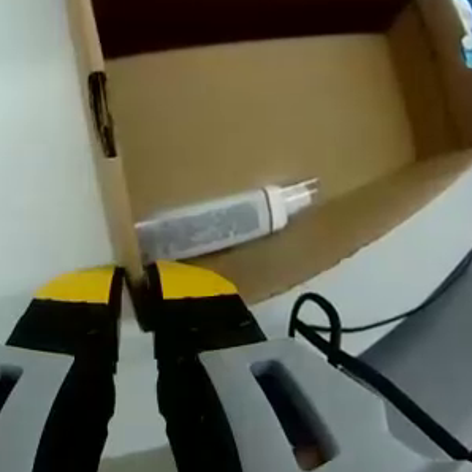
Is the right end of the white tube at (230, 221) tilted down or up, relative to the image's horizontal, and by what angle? 15° up
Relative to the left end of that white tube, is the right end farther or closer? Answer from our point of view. farther
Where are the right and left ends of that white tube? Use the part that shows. (319, 193) and (139, 243)
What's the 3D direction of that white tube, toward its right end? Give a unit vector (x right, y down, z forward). [0.86, -0.24, 0.44]
